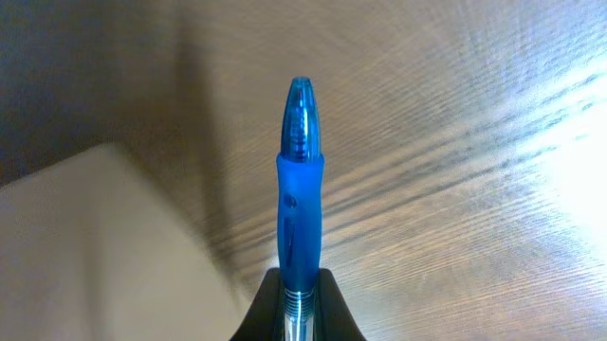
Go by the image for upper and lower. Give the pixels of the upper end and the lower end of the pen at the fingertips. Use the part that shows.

(303, 78) and (299, 340)

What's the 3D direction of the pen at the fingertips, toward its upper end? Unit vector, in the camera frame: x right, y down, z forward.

(0.02, -0.98, -0.20)

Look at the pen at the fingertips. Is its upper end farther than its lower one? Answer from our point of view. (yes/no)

No

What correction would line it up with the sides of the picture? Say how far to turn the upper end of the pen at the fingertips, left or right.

Turn it 1° left

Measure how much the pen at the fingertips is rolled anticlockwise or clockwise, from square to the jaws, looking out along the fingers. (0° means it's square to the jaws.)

1° clockwise

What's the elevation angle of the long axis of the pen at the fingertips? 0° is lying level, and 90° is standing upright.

14°

